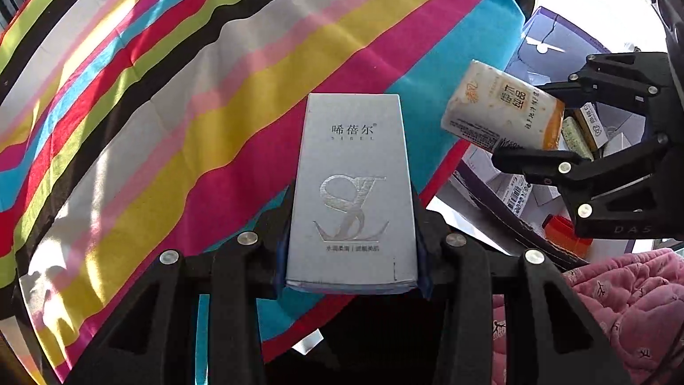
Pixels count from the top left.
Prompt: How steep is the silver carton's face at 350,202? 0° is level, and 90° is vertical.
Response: 9°

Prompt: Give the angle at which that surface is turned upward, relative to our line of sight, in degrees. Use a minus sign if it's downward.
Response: 22

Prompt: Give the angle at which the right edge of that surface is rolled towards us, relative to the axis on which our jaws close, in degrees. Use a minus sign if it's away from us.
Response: 3

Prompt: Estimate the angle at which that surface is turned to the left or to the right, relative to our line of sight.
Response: Left by 2°

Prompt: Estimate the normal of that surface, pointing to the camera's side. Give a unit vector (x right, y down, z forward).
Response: x=-0.06, y=-0.40, z=-0.91

